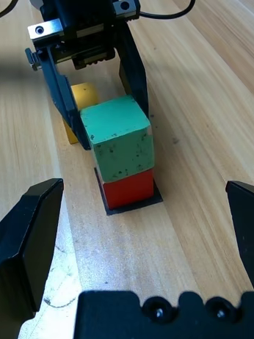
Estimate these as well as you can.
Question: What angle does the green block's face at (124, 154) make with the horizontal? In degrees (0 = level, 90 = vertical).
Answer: 83 degrees

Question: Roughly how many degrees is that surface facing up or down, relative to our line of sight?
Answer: Down by 41 degrees

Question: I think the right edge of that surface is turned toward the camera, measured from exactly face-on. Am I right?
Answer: Nope

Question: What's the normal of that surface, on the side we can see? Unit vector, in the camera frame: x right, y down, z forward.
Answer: x=0.30, y=0.67, z=-0.68

